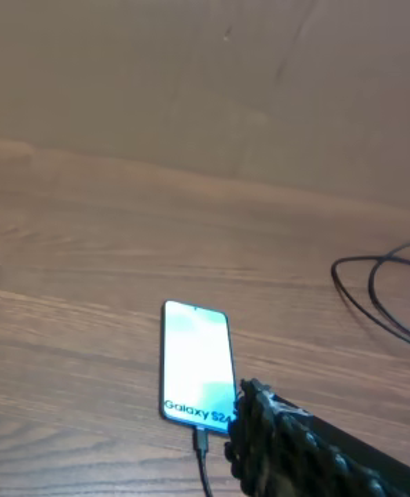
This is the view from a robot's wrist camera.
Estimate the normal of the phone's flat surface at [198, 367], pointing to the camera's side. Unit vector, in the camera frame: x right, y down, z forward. [0.33, -0.75, -0.57]
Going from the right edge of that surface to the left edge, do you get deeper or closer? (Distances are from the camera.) Closer.
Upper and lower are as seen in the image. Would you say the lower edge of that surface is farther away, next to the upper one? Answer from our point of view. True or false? False.
